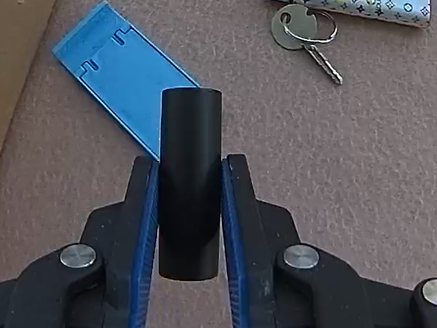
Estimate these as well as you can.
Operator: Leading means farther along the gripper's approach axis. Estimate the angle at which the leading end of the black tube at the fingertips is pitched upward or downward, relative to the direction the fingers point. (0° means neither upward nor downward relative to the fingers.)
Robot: Upward by 65°.
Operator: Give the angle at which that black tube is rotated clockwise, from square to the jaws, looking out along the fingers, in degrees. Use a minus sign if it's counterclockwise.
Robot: 0
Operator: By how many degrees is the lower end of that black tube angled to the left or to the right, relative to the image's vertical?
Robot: 0°.
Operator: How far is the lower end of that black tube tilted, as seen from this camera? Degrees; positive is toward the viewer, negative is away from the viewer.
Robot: -7
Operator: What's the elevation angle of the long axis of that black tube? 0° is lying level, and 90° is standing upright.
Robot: 13°.
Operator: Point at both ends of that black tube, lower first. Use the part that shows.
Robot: (187,281) and (189,86)
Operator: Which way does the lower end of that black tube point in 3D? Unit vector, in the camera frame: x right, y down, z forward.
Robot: [0.00, 1.00, 0.07]
